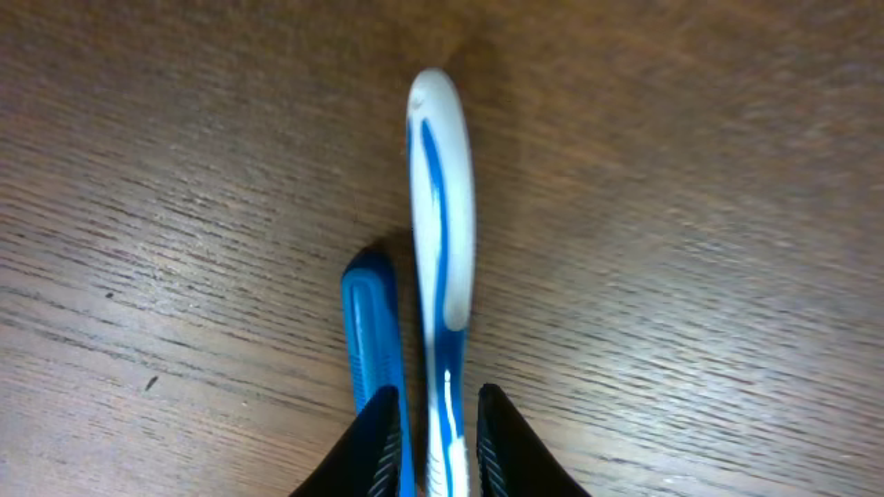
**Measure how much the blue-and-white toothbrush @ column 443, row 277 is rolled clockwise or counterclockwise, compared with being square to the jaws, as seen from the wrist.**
2 degrees counterclockwise

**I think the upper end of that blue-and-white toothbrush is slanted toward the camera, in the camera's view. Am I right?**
Yes

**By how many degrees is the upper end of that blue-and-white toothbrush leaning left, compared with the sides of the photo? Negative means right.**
1

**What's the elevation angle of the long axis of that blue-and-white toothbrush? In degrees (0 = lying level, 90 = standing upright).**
1 degree

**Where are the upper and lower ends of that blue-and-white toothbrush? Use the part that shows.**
column 438, row 69 and column 448, row 496

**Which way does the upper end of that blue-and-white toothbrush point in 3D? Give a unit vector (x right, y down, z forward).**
(-0.02, -0.90, -0.44)

